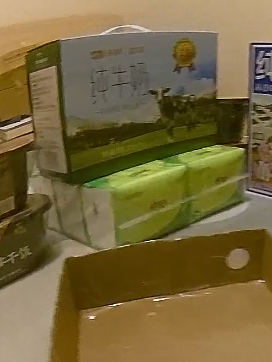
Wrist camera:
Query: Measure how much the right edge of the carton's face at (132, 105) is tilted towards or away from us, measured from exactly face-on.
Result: 34 deg away
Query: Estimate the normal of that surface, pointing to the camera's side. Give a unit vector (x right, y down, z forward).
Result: x=0.58, y=0.15, z=-0.80
